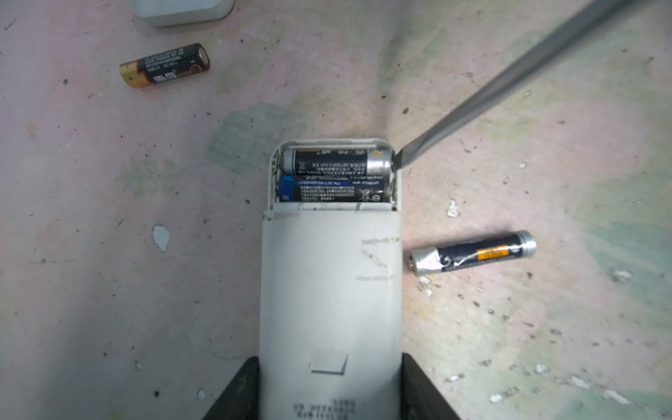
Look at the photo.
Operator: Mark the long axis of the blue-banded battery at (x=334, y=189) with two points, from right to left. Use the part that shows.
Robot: (x=390, y=190) and (x=277, y=188)
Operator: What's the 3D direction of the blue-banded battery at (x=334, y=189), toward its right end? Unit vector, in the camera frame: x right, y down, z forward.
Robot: [1.00, 0.02, -0.03]
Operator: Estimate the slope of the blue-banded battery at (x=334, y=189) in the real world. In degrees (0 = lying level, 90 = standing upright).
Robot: 6 degrees.
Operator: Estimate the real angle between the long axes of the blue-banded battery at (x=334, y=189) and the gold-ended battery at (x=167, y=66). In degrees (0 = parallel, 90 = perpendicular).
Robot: 11 degrees.
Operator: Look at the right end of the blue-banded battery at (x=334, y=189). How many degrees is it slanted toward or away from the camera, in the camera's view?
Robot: Toward by 2 degrees.
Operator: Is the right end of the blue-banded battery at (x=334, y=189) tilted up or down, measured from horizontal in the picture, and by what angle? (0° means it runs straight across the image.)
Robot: Down by 1 degree.
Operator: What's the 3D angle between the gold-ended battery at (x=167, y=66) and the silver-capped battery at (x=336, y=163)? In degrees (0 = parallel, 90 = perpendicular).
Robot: 11 degrees.
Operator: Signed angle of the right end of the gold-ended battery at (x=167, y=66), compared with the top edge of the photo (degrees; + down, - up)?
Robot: -16
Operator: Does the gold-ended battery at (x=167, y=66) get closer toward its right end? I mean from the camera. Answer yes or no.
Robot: Yes.
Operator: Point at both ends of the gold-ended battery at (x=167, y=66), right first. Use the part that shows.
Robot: (x=207, y=54) and (x=123, y=79)
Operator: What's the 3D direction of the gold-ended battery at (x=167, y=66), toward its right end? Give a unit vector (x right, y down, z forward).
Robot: [0.98, -0.16, -0.09]
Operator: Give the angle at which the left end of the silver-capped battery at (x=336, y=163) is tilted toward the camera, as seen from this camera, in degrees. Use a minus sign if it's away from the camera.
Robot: -4
